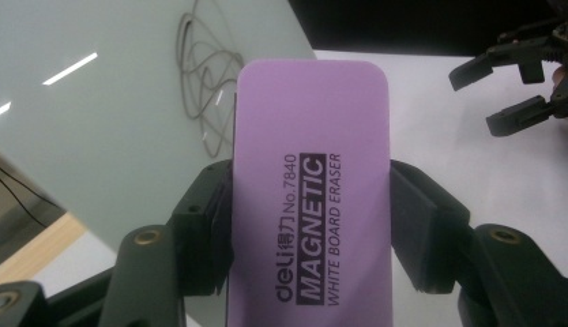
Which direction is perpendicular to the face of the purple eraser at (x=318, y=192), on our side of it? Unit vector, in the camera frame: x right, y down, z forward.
x=0.10, y=-0.08, z=-0.99
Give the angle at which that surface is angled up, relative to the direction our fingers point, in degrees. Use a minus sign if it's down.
22
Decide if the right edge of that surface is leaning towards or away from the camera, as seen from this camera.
away from the camera
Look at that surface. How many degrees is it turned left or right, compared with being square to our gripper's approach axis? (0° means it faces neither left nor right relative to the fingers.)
6° right
